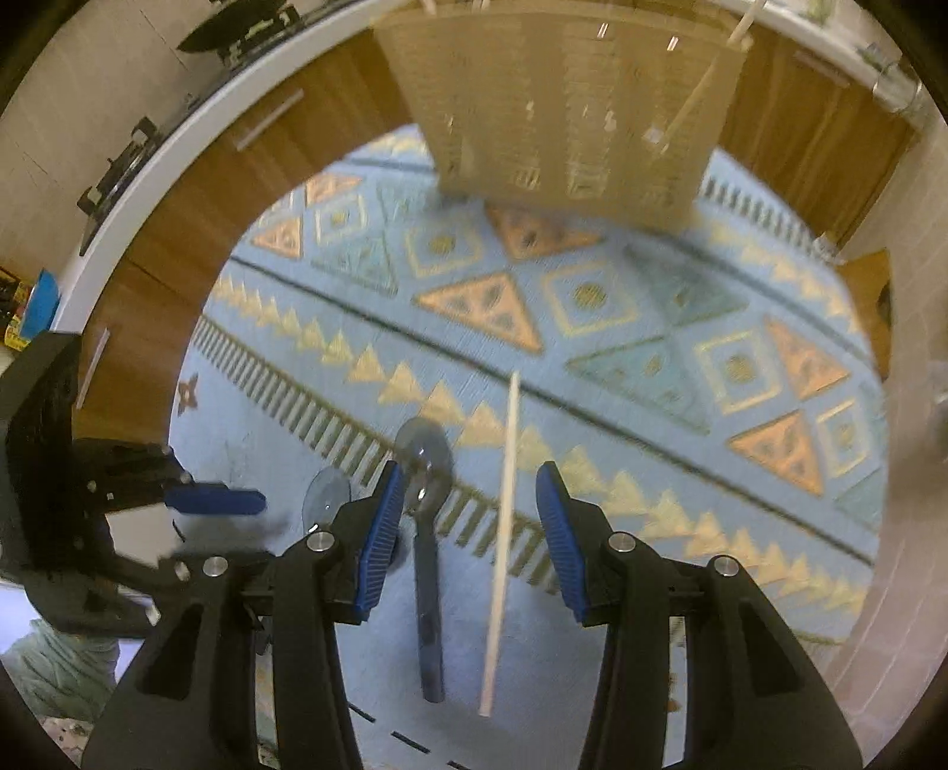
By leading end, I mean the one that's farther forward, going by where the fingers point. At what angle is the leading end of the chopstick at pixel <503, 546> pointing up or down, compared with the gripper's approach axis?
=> Up by 59°
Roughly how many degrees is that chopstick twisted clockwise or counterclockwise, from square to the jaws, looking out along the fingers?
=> Clockwise by 5°
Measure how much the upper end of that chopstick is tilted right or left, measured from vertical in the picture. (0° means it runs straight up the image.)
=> Right by 5°
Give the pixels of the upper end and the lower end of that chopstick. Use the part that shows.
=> <515, 371> and <484, 716>
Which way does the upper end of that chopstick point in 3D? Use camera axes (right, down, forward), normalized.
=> (0.08, -0.96, 0.27)
